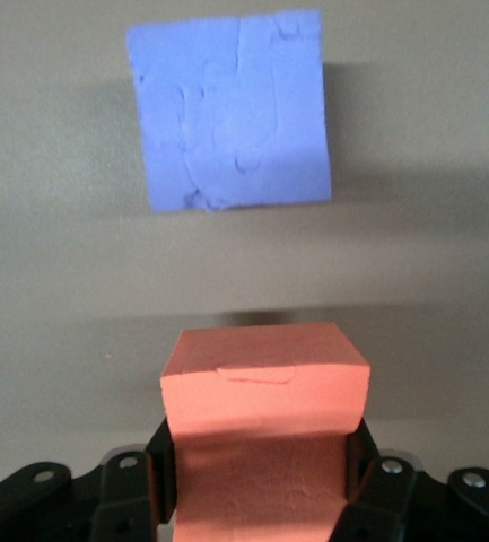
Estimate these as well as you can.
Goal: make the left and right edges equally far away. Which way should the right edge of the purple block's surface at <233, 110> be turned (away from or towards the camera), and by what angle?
turn it away from the camera by 6 deg
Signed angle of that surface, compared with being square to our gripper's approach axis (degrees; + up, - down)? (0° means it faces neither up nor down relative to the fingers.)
-7
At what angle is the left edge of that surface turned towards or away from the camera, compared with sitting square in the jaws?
towards the camera by 2 deg
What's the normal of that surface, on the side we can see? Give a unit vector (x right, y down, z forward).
(-0.07, 0.19, -0.98)
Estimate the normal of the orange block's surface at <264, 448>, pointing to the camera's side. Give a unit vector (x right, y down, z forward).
(-0.01, 0.20, -0.98)
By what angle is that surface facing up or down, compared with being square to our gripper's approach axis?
down by 7 deg
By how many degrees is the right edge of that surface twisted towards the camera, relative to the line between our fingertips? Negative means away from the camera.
-6
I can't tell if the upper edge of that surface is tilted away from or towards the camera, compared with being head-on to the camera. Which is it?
towards the camera
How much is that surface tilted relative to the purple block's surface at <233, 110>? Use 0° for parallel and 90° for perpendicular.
3 deg
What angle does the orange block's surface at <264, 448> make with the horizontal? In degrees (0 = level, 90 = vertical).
6 deg
